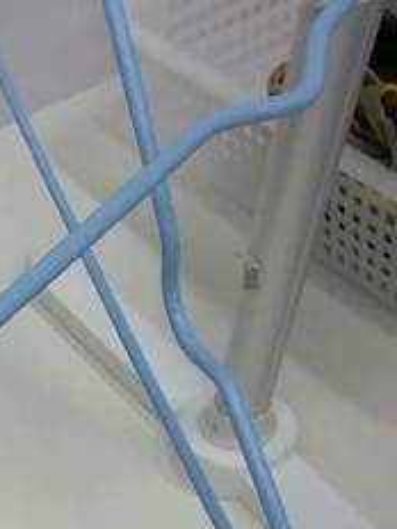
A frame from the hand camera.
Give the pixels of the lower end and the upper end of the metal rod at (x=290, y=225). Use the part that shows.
(x=235, y=413) and (x=360, y=1)
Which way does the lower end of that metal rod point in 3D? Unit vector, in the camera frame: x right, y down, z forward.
x=-0.09, y=0.75, z=0.66
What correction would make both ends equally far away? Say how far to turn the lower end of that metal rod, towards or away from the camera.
turn it towards the camera by 41 degrees
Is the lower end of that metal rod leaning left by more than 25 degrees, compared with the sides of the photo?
no
